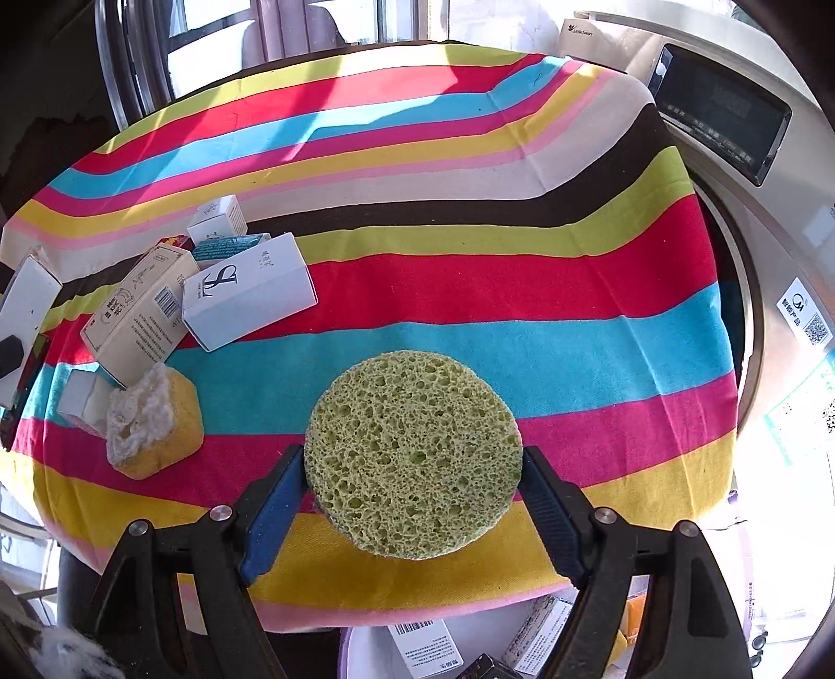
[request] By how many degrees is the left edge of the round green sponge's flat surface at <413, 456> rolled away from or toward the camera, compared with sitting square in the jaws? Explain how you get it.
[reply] Normal (right, down, forward): (0.02, -0.57, -0.82)
Line between the fingertips: (1.00, 0.00, 0.02)
Result: 0 degrees
